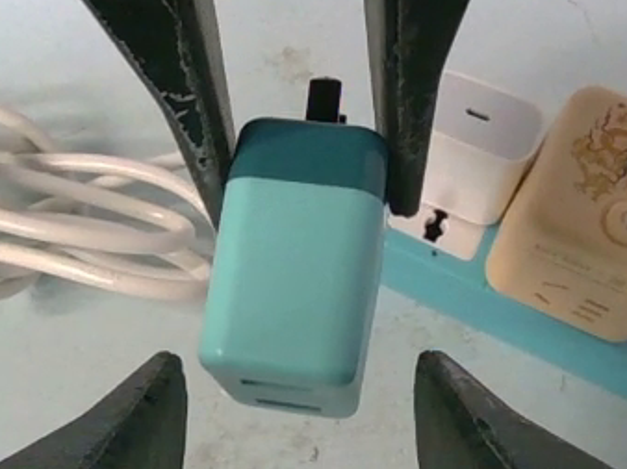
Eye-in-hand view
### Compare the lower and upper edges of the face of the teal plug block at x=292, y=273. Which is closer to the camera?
Lower.

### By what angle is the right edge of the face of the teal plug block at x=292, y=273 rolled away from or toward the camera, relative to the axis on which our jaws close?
Toward by 1°.

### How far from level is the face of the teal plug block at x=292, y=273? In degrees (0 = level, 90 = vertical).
12°.

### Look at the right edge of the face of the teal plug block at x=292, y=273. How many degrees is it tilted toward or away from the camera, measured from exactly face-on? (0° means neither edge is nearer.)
Toward by 3°.

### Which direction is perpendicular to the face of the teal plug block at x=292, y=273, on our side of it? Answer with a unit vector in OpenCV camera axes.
(-0.02, -0.30, -0.96)

